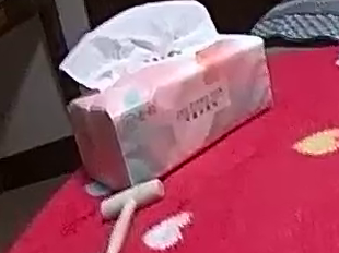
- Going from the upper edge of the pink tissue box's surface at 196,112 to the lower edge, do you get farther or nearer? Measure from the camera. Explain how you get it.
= Normal (right, down, forward): (0.51, 0.18, -0.84)
Result: Farther
